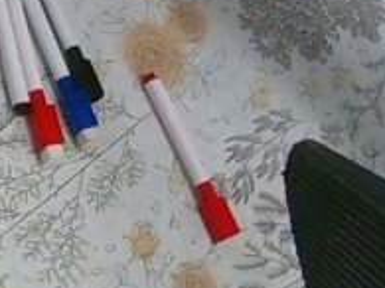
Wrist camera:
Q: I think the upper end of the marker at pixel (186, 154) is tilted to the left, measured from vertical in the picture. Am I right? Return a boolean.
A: true
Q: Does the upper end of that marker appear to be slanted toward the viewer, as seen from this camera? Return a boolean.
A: false
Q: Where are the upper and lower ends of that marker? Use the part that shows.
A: (146, 73) and (228, 239)
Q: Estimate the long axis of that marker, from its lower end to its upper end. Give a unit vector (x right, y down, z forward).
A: (-0.44, -0.89, 0.15)
